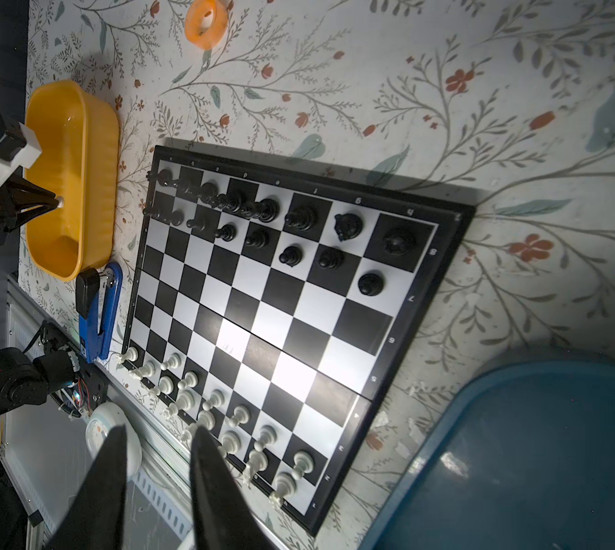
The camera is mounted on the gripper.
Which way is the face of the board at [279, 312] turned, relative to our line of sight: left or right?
Left.

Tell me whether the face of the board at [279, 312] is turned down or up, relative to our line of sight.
Down.

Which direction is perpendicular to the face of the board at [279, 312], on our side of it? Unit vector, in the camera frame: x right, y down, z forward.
(-0.30, 0.13, -0.94)

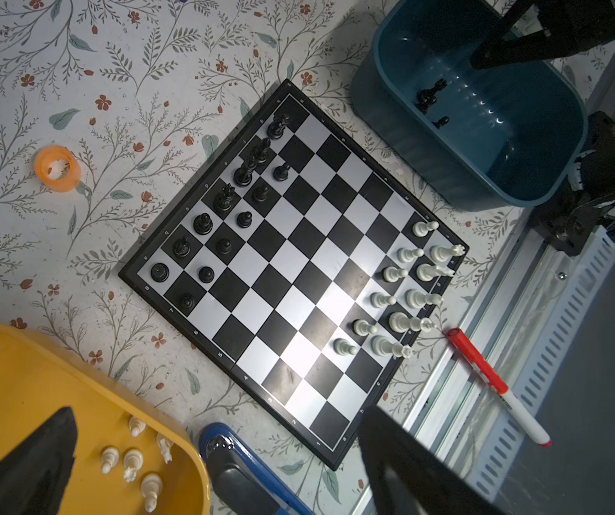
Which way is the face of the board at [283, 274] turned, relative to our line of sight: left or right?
Right.

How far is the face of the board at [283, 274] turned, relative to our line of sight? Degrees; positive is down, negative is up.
-5

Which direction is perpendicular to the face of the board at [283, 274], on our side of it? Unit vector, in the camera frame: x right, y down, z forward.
(0.41, -0.13, -0.90)

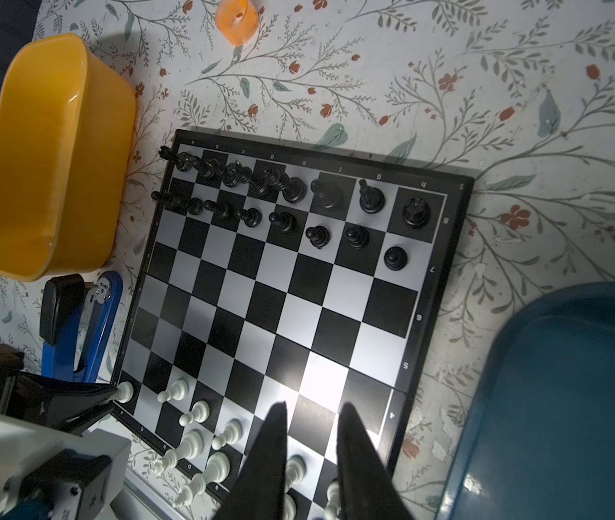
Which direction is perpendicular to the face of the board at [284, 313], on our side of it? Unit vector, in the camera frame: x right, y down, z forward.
(-0.40, -0.08, -0.91)

